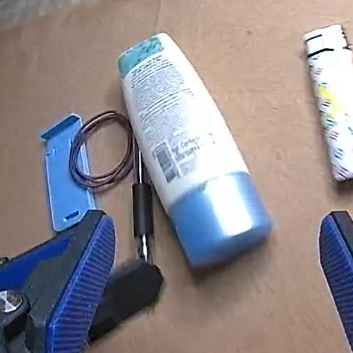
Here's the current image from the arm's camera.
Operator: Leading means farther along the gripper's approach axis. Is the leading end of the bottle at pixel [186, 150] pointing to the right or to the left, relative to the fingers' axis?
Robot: left
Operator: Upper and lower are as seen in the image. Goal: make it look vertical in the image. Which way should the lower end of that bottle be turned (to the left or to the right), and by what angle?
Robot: turn it 25 degrees left
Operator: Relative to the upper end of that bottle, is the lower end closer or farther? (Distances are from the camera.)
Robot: closer
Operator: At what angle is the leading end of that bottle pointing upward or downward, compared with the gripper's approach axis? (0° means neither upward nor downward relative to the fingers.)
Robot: 36 degrees up
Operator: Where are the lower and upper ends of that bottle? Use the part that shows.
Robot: [237, 255] and [137, 43]
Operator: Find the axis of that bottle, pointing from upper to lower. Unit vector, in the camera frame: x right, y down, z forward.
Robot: x=0.35, y=0.80, z=-0.48
